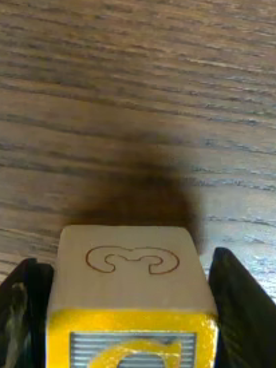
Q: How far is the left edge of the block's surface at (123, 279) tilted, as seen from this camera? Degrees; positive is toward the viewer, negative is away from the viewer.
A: 2
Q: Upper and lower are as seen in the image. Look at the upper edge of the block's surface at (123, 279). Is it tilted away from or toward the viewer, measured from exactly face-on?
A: away
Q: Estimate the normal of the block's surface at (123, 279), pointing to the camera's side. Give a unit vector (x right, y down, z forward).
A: x=0.03, y=-0.91, z=-0.41
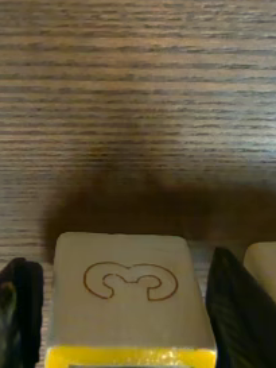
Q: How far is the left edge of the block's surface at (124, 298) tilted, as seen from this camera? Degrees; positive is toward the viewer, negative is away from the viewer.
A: 4
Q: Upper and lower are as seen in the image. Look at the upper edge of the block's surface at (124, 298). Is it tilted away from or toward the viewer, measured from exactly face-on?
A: away
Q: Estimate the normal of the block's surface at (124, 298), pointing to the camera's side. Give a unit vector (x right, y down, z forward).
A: x=0.06, y=-0.81, z=-0.59
